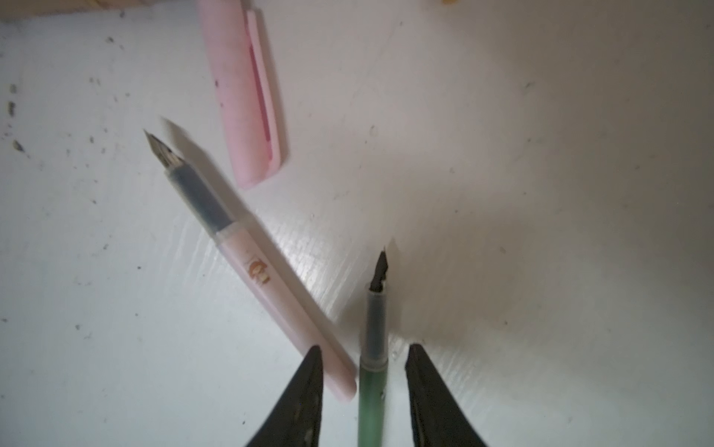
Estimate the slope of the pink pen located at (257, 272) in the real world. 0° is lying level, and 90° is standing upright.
2°
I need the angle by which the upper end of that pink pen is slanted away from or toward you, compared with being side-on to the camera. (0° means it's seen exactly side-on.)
Toward me by 7°
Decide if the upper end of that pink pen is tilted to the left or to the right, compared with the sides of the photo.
To the left
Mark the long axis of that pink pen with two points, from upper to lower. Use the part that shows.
(147, 133) and (355, 393)
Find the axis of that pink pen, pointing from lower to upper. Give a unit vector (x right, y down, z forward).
(-0.58, -0.79, -0.18)
